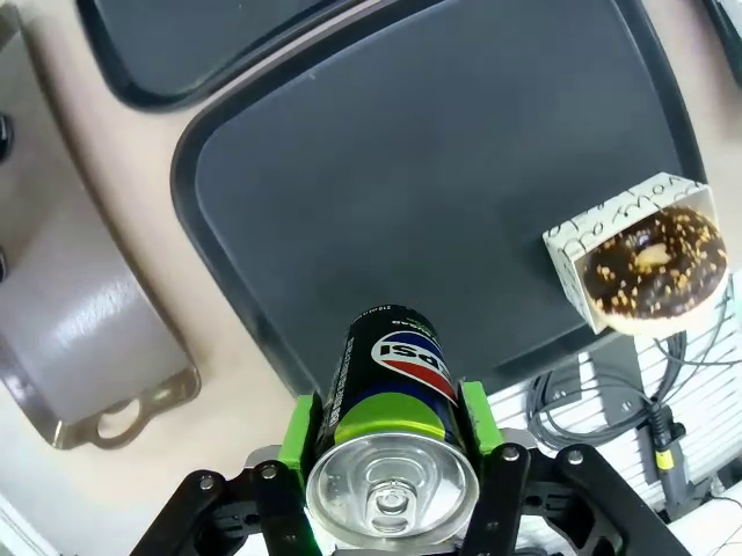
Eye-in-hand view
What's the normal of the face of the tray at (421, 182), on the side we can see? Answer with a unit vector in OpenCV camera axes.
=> x=-0.08, y=0.35, z=-0.93
